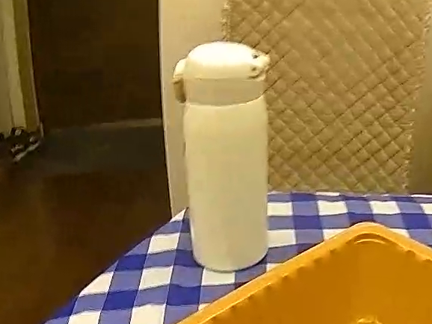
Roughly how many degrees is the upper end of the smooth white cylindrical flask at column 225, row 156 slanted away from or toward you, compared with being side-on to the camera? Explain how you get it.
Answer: Ends: upper column 222, row 40; lower column 233, row 272
Axis, lower to upper (right, down, forward): (-0.07, -0.92, -0.39)
Result: Toward by 23 degrees.
